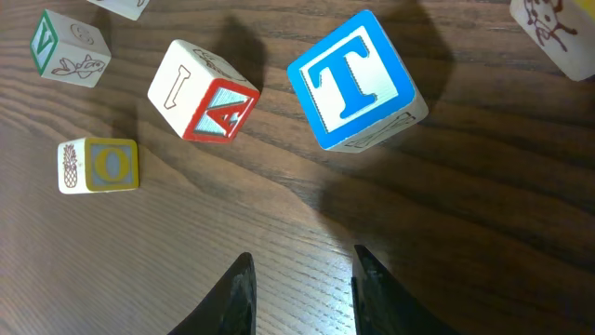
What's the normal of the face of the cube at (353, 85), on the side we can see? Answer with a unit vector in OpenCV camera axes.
x=-0.49, y=0.00, z=-0.87
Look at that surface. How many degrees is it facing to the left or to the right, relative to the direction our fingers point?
32 deg to the left
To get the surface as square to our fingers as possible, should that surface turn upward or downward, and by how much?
Turn it 24 deg downward
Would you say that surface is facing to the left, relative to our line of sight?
Yes
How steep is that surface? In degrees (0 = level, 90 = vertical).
0 deg
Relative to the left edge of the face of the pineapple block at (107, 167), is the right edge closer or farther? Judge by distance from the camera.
Farther
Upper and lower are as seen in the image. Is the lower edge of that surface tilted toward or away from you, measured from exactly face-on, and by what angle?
4 deg toward me
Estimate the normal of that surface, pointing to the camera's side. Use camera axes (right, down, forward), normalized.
x=0.86, y=-0.07, z=-0.50
